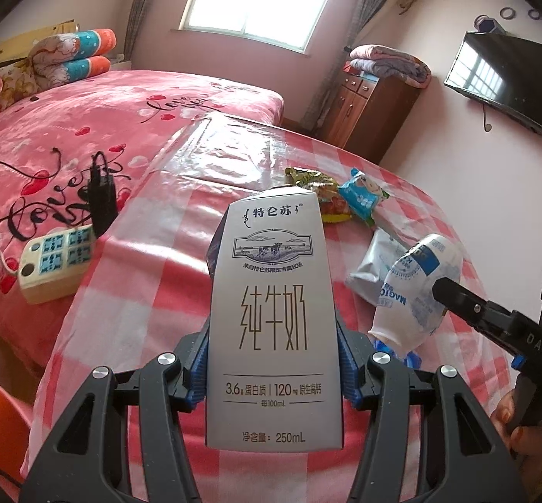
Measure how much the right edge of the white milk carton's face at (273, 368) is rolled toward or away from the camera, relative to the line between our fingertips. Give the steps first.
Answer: Normal (right, down, forward): [-0.03, -0.44, -0.90]
Line between the fingertips: [1.00, 0.01, 0.00]
Result: 2° toward
